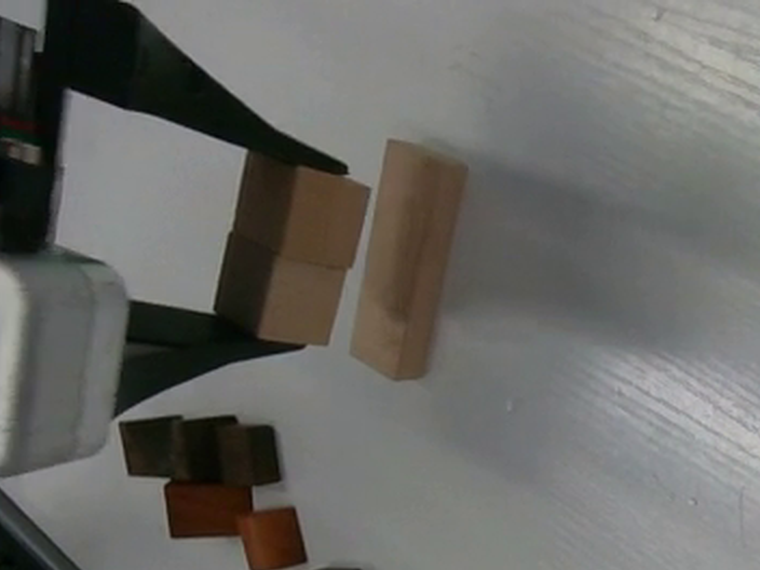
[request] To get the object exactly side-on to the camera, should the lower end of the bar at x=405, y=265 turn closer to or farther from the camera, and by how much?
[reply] turn it closer to the camera by 14°
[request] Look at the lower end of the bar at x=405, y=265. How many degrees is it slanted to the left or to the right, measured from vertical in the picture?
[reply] left by 11°
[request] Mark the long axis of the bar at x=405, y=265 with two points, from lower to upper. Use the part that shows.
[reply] x=383, y=377 and x=429, y=148
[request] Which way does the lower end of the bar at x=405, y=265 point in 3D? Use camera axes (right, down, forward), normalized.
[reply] [-0.21, 0.94, 0.26]
